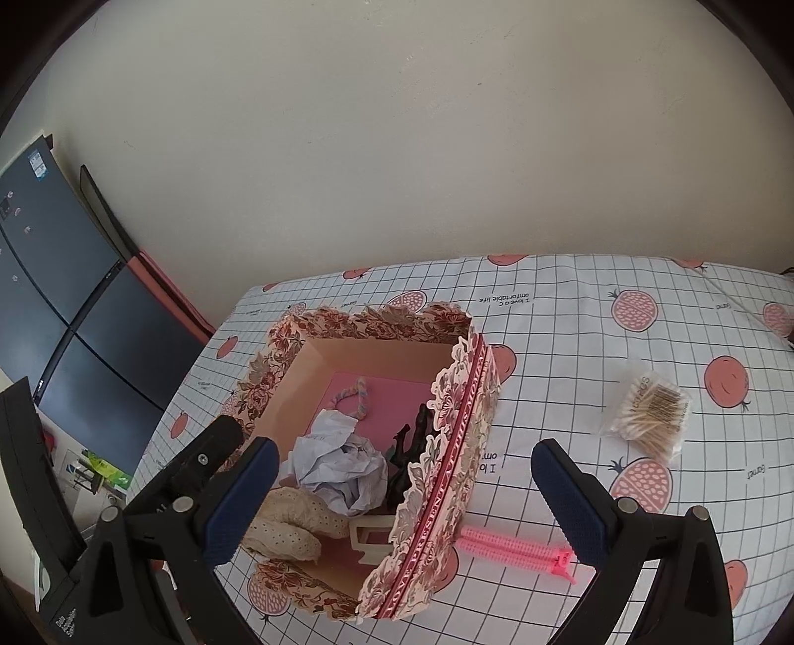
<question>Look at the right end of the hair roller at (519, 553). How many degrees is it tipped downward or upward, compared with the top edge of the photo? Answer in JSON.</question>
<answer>{"direction": "down", "degrees": 14}</answer>
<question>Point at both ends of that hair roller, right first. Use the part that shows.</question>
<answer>(581, 566) and (457, 535)</answer>
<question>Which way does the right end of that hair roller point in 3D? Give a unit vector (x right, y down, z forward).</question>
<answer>x=0.82, y=0.04, z=-0.57</answer>
